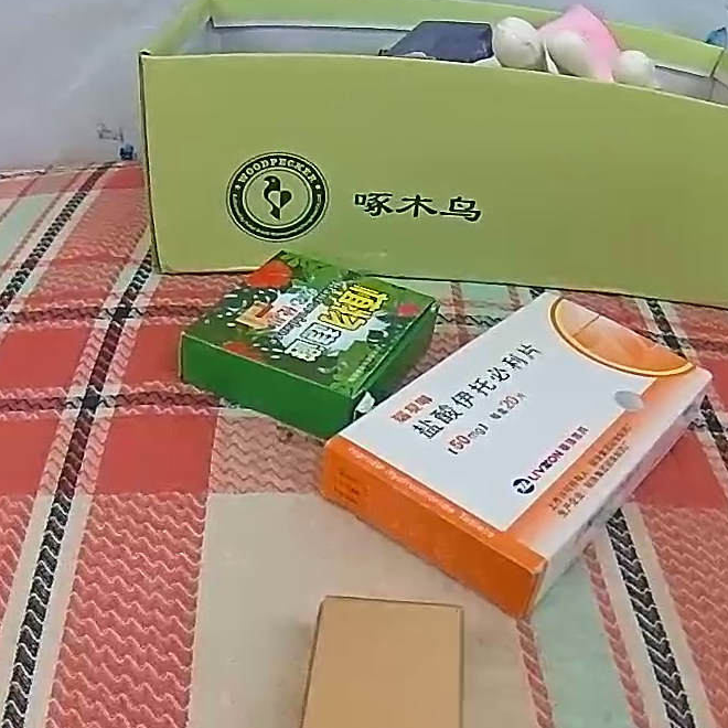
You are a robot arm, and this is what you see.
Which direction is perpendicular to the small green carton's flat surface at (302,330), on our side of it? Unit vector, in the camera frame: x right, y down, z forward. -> (0.06, -0.79, -0.61)
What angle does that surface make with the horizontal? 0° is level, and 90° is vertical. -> 2 deg
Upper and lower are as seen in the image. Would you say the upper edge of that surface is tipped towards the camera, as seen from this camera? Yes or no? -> no
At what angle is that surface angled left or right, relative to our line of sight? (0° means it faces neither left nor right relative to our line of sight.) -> 1 deg right
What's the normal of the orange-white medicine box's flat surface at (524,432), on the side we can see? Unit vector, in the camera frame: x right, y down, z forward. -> (0.06, -0.81, -0.59)
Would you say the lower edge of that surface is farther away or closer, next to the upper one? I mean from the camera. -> closer
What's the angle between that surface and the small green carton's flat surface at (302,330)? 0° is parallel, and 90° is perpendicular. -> 1 deg
